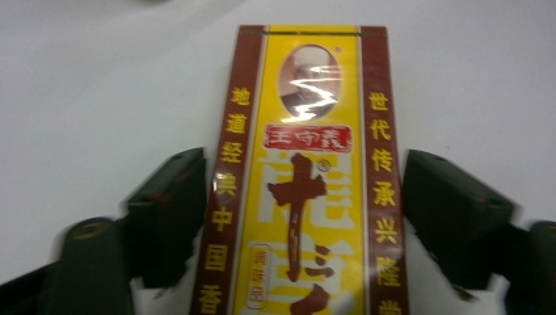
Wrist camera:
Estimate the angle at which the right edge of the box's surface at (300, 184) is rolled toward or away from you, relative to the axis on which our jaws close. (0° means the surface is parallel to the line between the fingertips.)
toward by 3 degrees

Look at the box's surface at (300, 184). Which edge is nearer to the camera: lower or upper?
lower

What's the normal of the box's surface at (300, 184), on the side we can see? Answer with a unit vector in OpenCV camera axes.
x=-0.06, y=-0.39, z=-0.92

